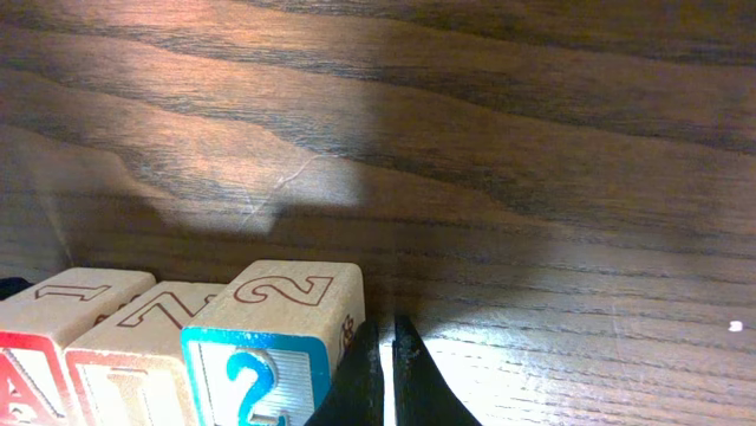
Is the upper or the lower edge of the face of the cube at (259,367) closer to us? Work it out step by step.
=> Normal (right, down, forward): (-0.13, 0.28, -0.95)
Result: The upper edge.
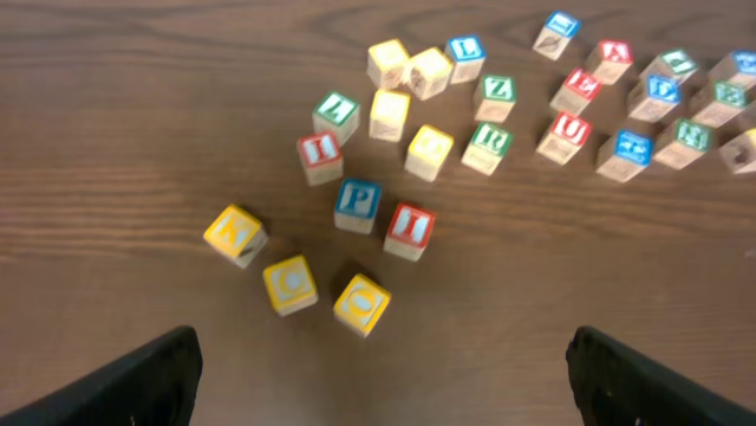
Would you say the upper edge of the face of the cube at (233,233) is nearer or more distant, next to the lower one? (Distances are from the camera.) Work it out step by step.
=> Normal (right, down, forward): (0.07, -0.40, -0.91)
Result: More distant.
